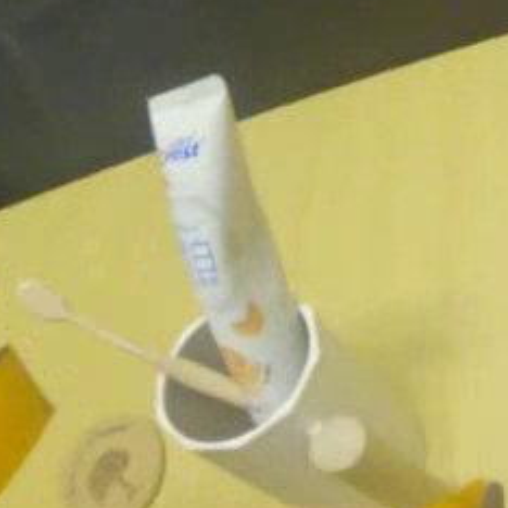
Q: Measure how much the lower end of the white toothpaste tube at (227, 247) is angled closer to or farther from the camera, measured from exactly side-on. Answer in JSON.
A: {"direction": "farther", "degrees": 8}
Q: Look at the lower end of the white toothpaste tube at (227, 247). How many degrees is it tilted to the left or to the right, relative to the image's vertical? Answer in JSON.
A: {"direction": "right", "degrees": 18}
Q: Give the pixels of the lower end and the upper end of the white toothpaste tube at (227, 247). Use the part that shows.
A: (287, 409) and (183, 81)
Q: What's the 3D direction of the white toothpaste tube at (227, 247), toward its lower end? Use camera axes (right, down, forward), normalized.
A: x=0.27, y=0.95, z=0.15
